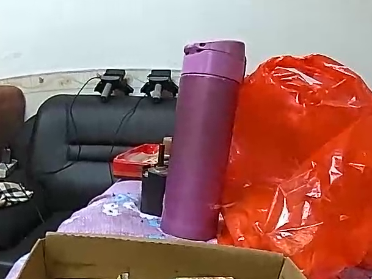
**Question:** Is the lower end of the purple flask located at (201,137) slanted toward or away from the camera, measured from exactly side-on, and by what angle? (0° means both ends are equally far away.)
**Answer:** 2 deg toward the camera

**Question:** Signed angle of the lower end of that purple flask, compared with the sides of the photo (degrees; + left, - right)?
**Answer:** 7

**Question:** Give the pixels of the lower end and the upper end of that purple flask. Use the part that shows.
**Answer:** (188,239) and (214,37)

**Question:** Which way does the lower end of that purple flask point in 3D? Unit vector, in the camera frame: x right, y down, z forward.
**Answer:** [-0.12, 0.99, -0.02]

